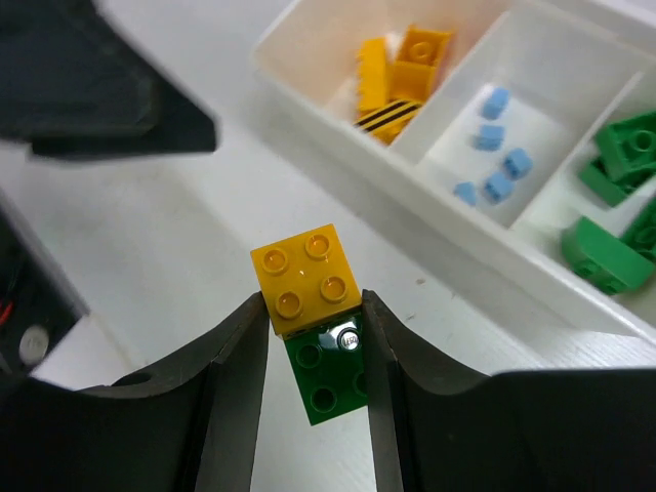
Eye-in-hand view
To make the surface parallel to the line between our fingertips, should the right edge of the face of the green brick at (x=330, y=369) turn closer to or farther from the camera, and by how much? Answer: turn it farther from the camera by 1 degree
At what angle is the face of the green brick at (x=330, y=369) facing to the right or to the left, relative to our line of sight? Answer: to the left by 1 degree
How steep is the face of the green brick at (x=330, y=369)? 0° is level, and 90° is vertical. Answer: 20 degrees
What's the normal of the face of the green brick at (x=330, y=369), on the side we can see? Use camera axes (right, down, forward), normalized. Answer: [-0.03, 0.02, -1.00]
